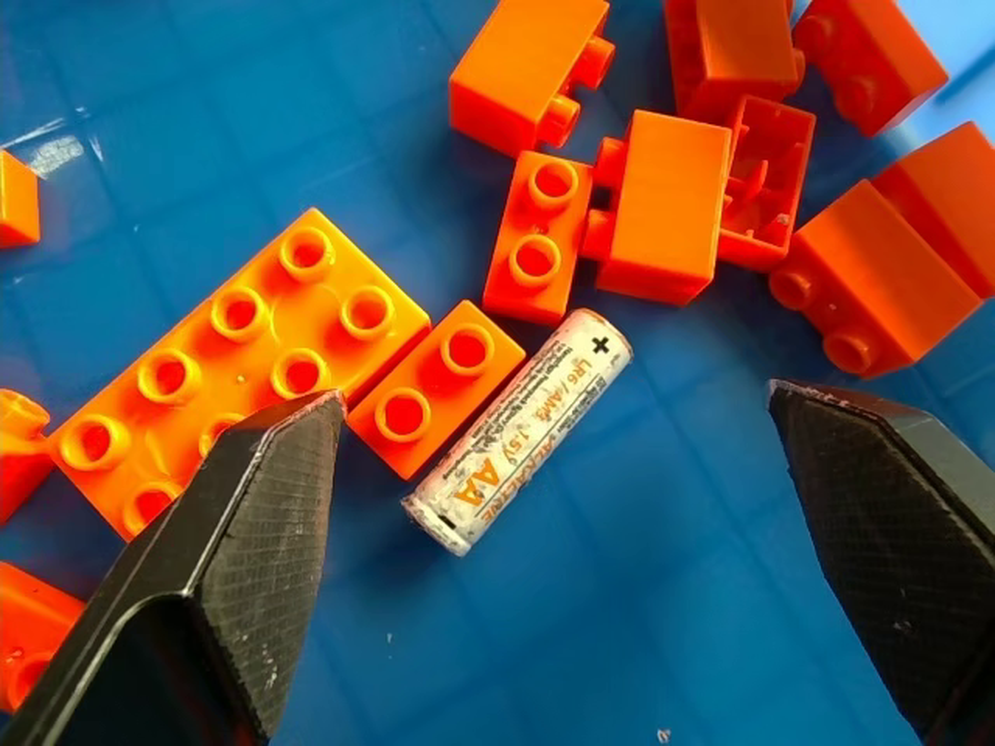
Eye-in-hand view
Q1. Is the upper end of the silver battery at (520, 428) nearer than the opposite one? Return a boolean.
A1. false

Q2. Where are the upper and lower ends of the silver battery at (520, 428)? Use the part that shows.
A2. (609, 323) and (431, 534)

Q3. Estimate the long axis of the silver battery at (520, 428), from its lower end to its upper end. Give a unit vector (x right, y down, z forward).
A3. [0.64, -0.74, 0.19]

